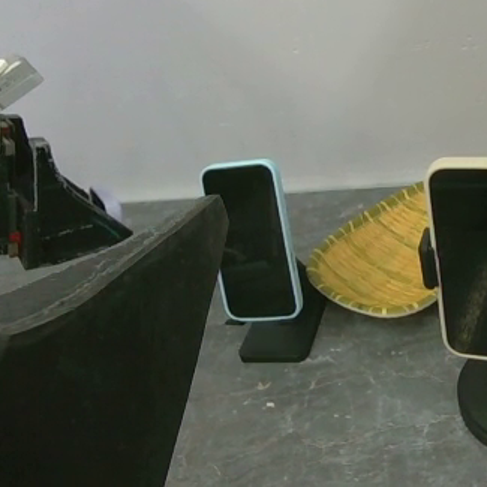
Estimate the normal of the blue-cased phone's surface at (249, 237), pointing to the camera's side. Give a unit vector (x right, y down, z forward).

x=-0.42, y=0.38, z=-0.82

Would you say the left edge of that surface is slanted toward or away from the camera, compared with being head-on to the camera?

away

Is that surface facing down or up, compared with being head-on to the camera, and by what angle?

24° down

